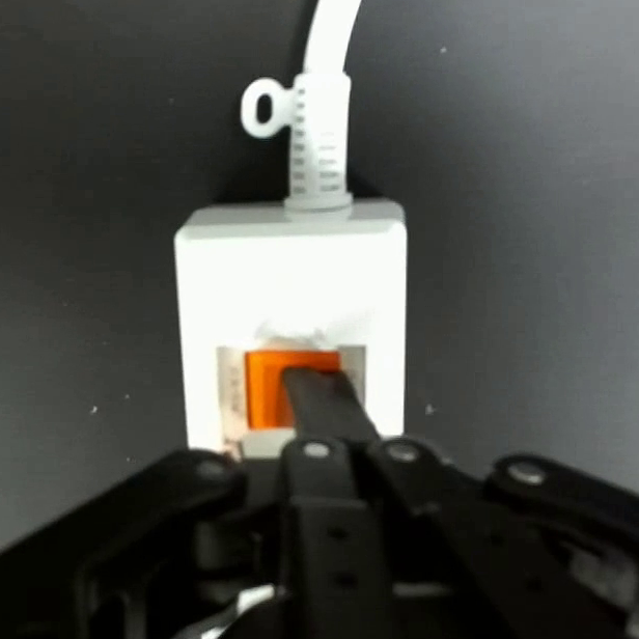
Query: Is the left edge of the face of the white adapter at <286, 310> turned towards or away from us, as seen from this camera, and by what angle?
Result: Towards us by 2°.
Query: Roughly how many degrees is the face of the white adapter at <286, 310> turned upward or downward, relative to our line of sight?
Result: Downward by 15°.
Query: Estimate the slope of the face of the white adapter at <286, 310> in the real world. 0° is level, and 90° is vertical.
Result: 7°.
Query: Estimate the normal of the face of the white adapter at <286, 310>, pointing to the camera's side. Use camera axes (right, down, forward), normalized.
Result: (0.08, 0.26, -0.96)
